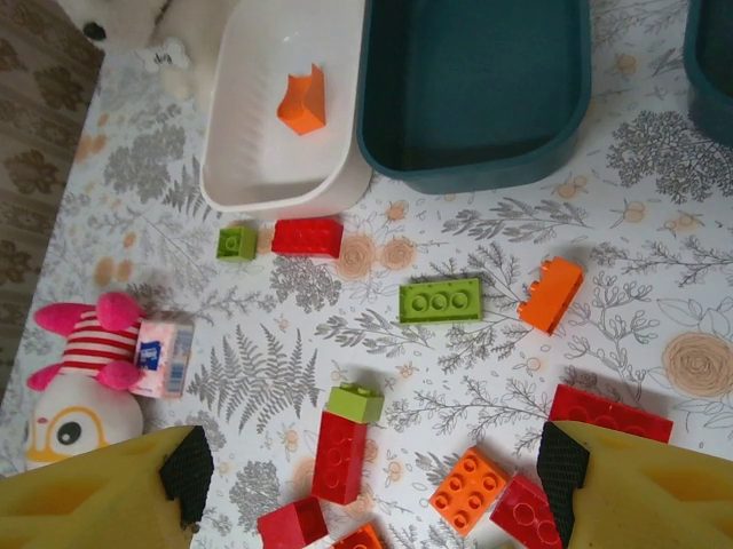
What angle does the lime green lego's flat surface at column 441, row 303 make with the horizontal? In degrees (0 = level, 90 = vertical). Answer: 2°
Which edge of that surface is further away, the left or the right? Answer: left
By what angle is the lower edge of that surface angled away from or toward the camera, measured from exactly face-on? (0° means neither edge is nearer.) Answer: toward by 8°
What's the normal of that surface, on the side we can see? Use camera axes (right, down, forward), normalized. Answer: (-0.44, -0.19, -0.88)
